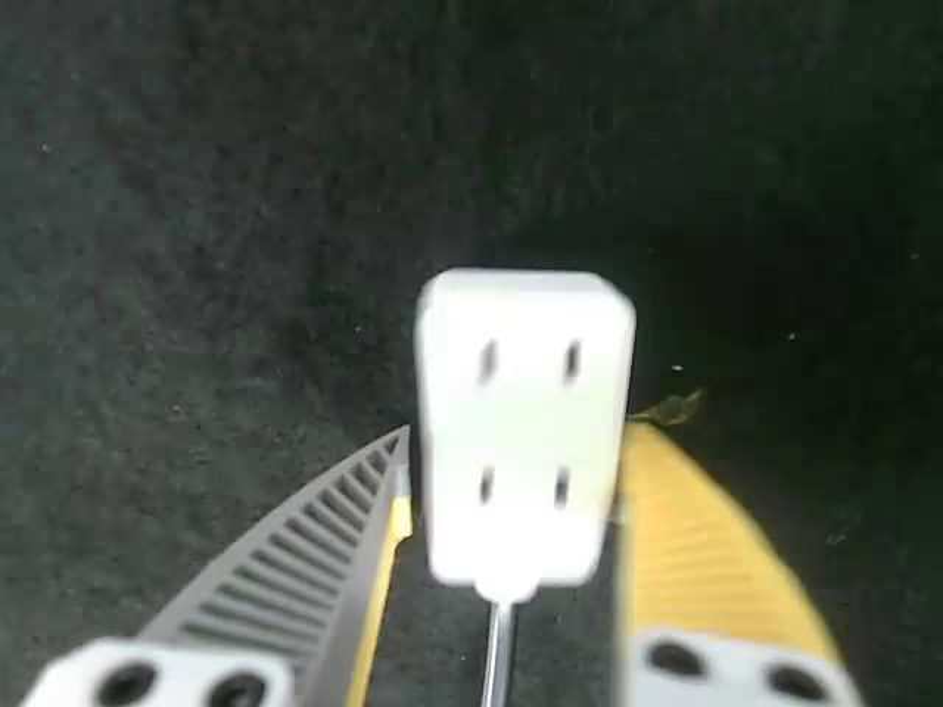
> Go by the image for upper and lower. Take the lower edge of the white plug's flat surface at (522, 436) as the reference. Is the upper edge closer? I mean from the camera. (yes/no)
yes
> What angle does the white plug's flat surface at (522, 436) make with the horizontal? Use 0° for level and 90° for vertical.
3 degrees
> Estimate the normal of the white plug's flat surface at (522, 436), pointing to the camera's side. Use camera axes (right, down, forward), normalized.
[-0.01, 0.35, -0.94]
